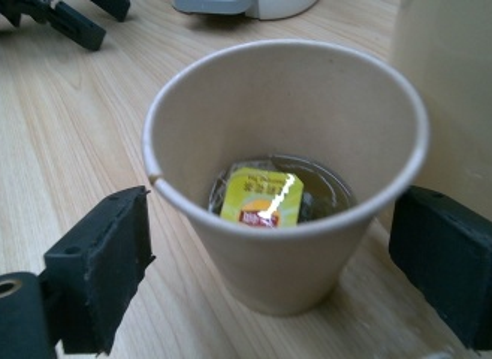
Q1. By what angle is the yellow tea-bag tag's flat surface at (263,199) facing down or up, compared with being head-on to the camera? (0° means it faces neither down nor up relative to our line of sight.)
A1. Up by 33°

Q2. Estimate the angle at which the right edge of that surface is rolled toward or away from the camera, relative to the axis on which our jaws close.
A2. Toward by 4°

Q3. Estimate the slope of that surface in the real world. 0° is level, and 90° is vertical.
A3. 4°

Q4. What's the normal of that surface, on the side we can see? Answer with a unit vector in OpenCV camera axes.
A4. [-0.06, -0.59, -0.80]

